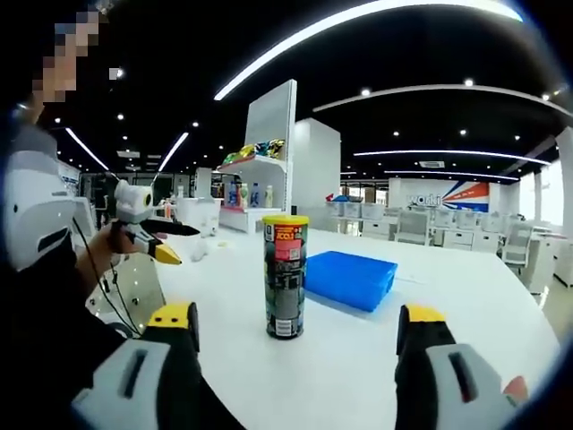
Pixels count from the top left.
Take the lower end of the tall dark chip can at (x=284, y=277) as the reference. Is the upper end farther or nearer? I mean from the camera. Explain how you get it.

Ends: upper (x=284, y=215); lower (x=286, y=339)
Axis, lower to upper (right, down, forward): (0.00, -0.99, -0.11)
Result: nearer

